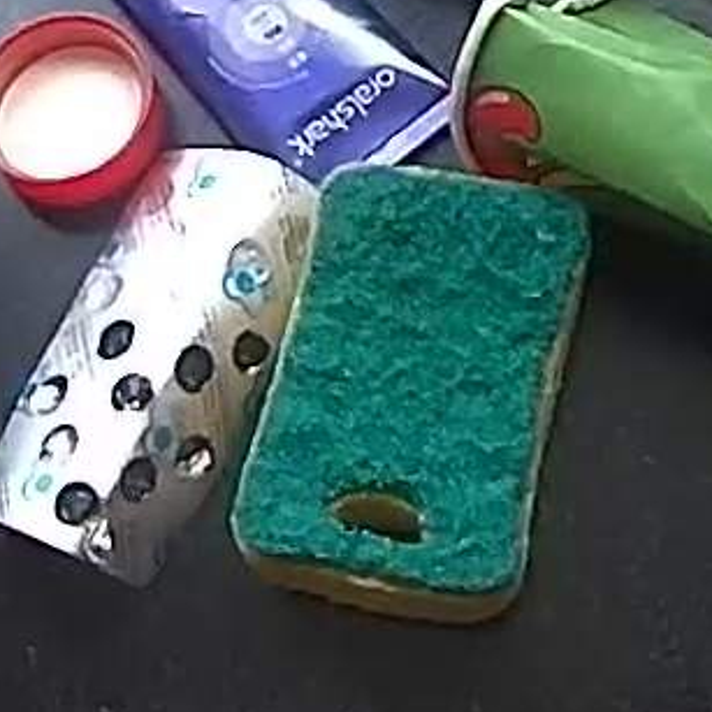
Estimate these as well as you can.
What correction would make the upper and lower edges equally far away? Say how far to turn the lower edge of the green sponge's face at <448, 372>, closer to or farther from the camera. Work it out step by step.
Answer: Normal (right, down, forward): [-0.12, -0.27, -0.95]
Result: turn it 15° farther from the camera
